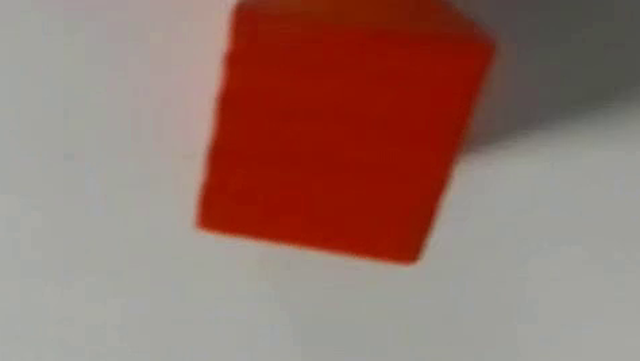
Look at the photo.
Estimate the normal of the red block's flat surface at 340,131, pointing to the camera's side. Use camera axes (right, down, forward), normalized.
x=0.00, y=0.46, z=-0.89
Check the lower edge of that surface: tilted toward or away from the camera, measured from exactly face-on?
away from the camera
